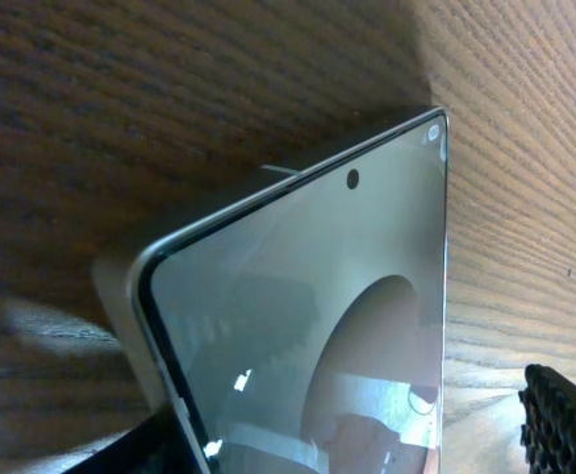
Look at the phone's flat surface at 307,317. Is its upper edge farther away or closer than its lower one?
Closer.
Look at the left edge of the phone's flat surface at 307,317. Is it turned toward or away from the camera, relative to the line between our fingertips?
Toward.
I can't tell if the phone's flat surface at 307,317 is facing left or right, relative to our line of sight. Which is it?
Right.
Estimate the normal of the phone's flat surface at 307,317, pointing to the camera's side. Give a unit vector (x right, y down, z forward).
x=0.63, y=0.26, z=-0.73
